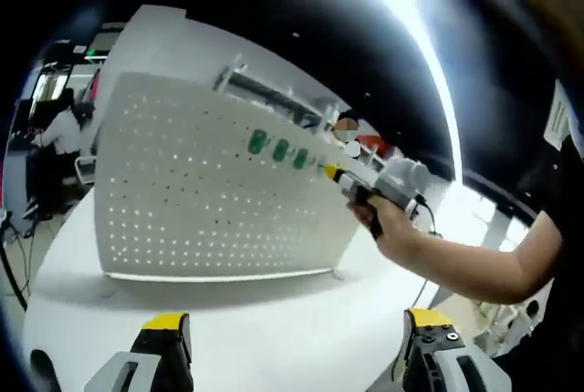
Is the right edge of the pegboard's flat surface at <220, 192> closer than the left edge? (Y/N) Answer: N
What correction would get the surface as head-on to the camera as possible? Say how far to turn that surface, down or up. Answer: Turn it 21 degrees up
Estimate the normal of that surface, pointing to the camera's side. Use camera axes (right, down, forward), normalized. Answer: x=0.53, y=0.38, z=-0.76
